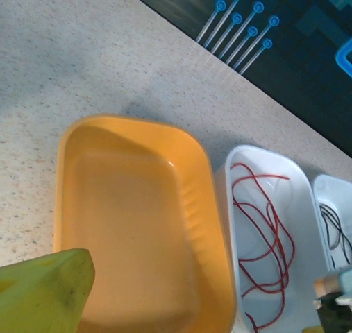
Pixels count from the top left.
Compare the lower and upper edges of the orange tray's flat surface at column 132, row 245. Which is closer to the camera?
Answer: the lower edge
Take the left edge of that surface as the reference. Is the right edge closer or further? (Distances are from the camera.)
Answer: further
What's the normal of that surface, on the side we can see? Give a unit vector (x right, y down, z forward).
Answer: [0.41, -0.41, -0.82]
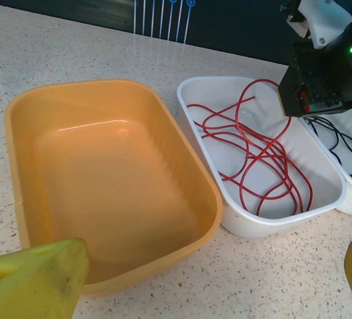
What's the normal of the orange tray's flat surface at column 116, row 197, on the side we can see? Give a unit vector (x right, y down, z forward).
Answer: [0.13, -0.64, -0.76]
